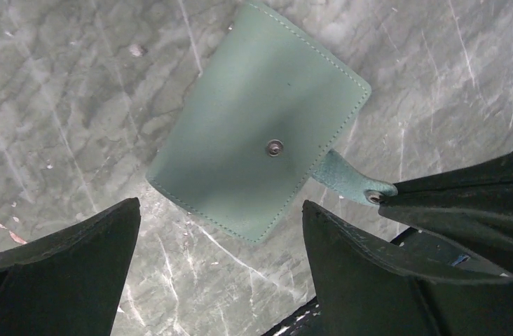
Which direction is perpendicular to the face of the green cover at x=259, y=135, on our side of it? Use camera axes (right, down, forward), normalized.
x=0.09, y=0.18, z=-0.98
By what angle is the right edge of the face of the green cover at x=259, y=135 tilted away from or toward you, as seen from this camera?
6 degrees away
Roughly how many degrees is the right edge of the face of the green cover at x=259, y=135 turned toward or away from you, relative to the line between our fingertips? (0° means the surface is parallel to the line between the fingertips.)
1 degree away
